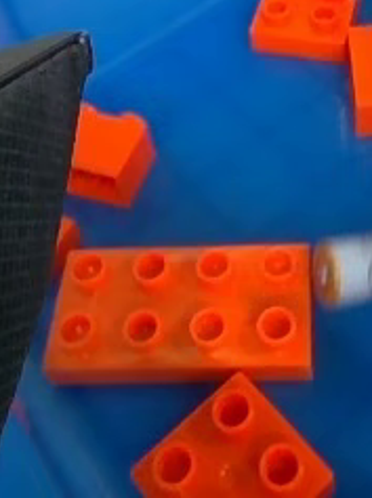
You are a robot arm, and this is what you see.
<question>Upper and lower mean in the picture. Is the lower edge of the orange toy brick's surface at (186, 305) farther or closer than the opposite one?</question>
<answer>closer</answer>
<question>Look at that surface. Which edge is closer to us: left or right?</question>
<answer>right</answer>
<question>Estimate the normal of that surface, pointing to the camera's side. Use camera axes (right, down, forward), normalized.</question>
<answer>[-0.19, -0.46, -0.87]</answer>
